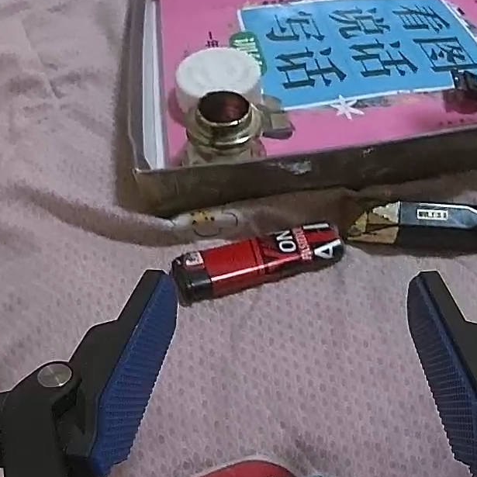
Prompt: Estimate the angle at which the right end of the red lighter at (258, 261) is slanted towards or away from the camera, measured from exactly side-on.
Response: away by 19 deg

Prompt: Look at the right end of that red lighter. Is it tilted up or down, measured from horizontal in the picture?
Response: up

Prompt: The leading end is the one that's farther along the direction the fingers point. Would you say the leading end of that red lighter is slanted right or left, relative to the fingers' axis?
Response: right

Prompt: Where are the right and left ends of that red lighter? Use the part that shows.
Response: (342, 236) and (173, 285)

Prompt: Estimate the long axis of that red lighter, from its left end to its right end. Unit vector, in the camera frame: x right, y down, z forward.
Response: [0.92, -0.25, 0.29]

